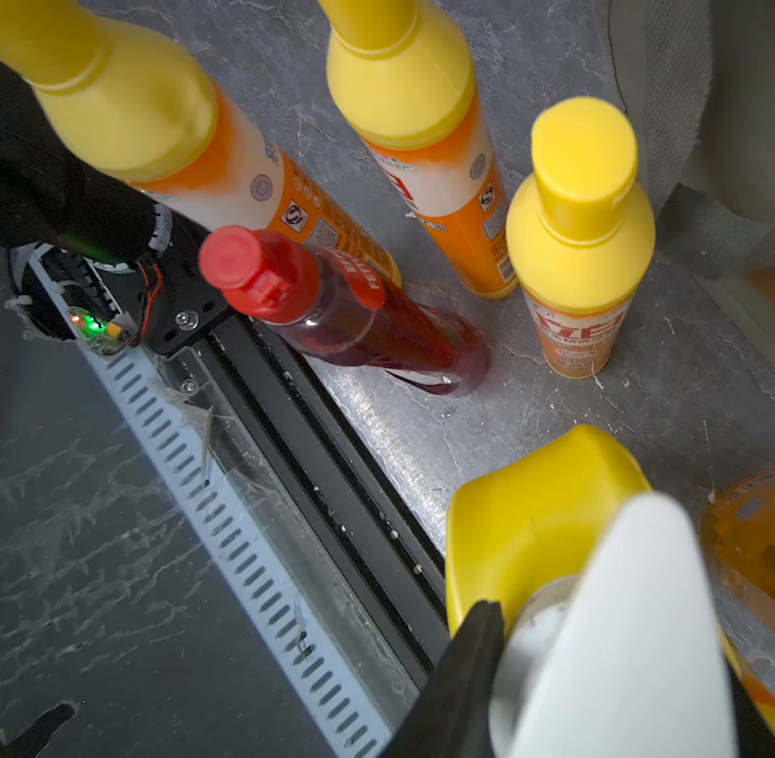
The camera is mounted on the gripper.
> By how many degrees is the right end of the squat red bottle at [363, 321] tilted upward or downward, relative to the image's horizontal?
down by 26°
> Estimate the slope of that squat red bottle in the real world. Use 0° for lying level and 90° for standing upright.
73°
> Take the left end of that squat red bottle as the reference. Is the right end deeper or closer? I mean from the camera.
deeper
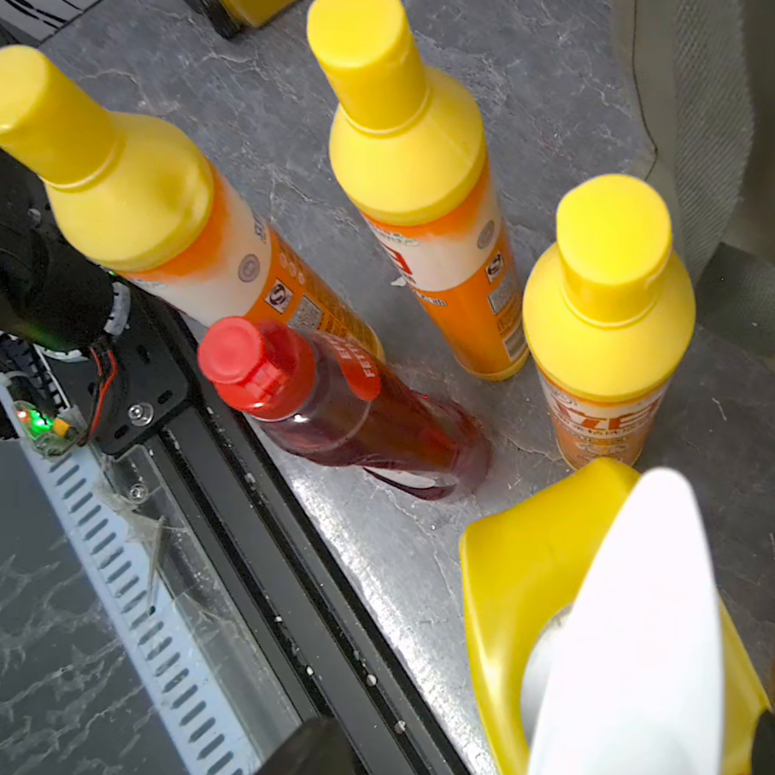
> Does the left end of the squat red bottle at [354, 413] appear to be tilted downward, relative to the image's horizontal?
no
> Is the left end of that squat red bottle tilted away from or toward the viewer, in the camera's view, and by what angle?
toward by 47°
